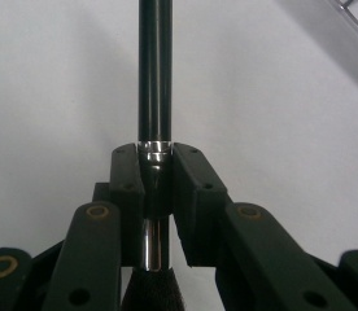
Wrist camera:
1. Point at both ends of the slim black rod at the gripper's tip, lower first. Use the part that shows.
<153, 141> and <159, 0>
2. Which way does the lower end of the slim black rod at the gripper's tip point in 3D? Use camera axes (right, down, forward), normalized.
(-0.05, 1.00, 0.08)
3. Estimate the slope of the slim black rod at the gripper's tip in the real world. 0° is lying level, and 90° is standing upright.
11°.
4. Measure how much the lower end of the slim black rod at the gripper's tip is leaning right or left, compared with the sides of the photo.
3° left.
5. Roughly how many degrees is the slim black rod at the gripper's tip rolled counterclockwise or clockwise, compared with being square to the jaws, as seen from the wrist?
2° clockwise.
